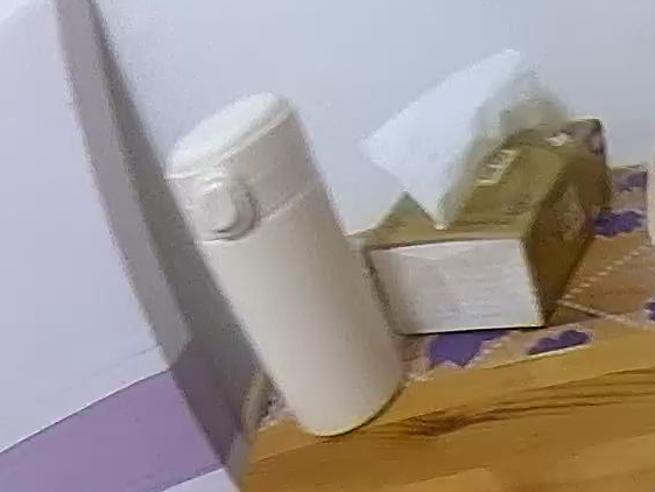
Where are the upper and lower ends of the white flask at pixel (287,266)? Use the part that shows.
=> (220,110) and (365,420)
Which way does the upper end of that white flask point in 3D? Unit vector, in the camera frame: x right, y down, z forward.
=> (-0.39, -0.80, -0.46)
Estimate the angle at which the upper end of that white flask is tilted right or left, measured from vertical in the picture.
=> 25 degrees left.
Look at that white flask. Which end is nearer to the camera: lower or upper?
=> The upper end.
